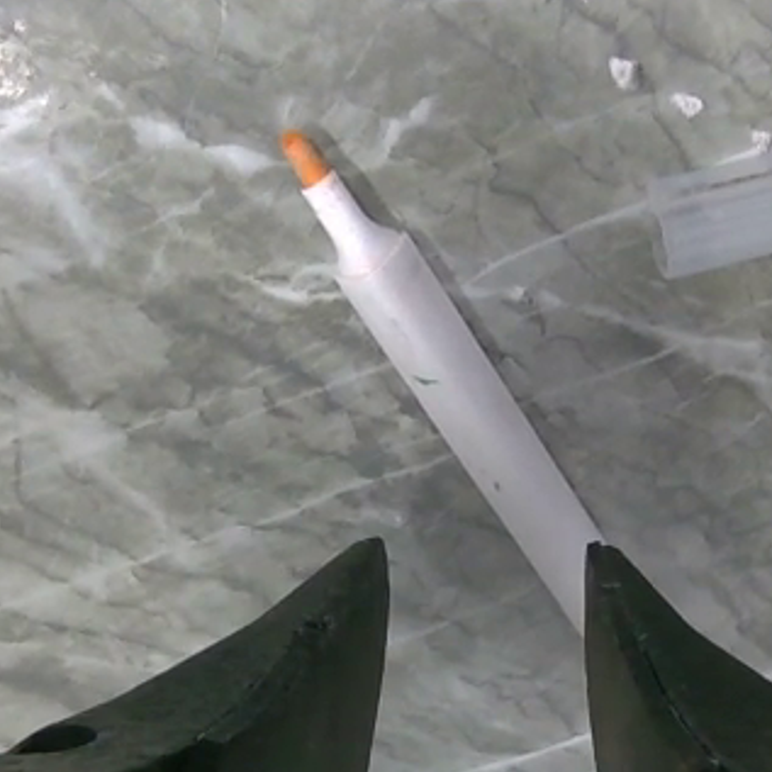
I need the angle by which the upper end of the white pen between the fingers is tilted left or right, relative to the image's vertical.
left by 34 degrees
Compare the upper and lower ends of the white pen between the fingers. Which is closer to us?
upper
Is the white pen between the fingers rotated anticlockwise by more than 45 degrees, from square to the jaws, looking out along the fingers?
nope
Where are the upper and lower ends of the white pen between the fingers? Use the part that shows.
(284, 133) and (611, 611)
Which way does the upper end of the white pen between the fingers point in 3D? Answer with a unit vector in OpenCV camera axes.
(-0.55, -0.76, -0.35)
